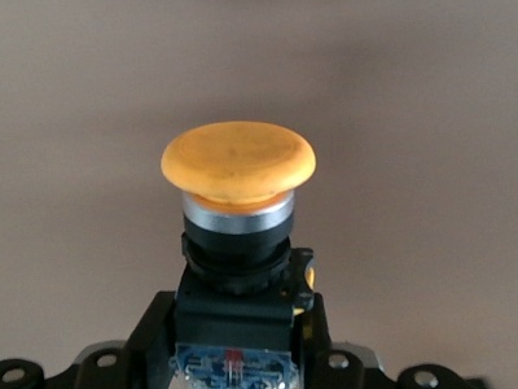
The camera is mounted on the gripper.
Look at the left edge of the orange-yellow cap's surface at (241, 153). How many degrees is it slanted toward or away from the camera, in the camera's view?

away by 2°

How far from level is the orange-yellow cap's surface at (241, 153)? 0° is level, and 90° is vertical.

84°

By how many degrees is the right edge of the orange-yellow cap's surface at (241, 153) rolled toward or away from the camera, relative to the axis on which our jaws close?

away by 1°

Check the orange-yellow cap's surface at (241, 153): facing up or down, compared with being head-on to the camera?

up

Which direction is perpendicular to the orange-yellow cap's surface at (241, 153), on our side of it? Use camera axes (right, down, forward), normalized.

[-0.01, -0.82, -0.57]

